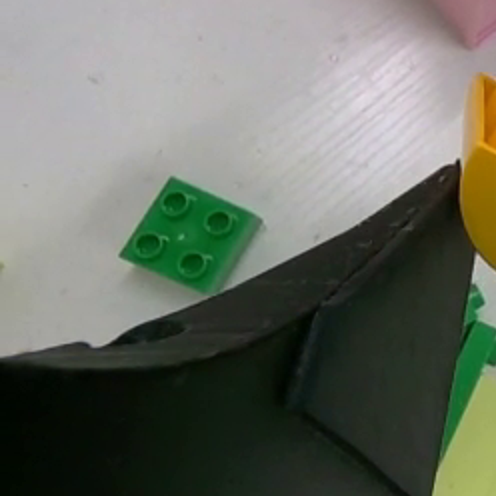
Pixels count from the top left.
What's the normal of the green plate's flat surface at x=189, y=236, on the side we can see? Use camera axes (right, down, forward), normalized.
(-0.18, -0.11, -0.98)
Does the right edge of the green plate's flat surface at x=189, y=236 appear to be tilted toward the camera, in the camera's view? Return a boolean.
true
